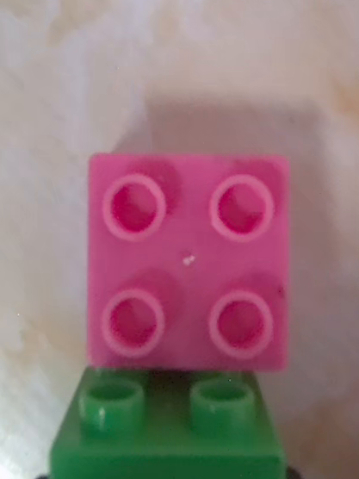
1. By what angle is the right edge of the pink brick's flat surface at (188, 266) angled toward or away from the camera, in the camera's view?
0°
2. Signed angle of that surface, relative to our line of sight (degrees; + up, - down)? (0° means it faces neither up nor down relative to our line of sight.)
-7
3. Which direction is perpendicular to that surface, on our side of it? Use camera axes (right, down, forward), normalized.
(-0.01, 0.08, -1.00)
